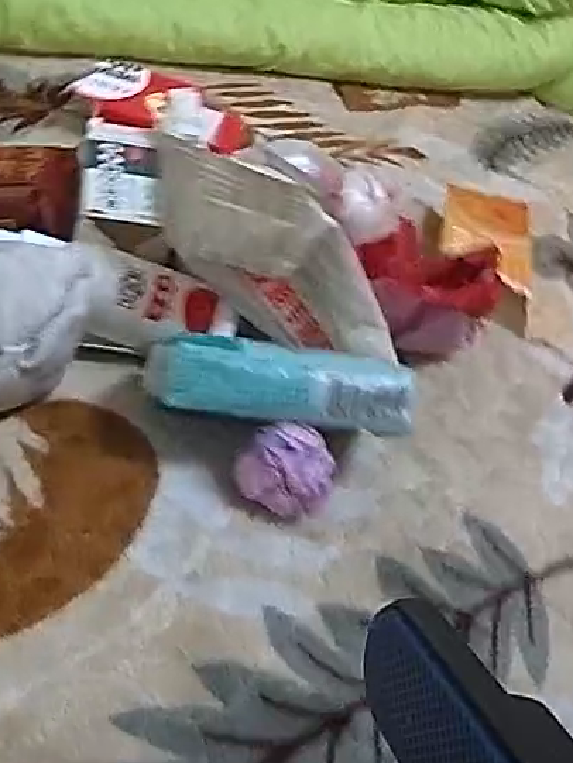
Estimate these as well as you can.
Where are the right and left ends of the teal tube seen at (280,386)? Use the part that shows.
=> (414,405) and (144,366)
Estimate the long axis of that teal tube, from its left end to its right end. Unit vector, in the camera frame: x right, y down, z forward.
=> (0.95, 0.14, 0.27)
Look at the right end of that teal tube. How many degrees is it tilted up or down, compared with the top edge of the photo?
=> down by 8 degrees
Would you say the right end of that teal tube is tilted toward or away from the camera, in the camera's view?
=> away
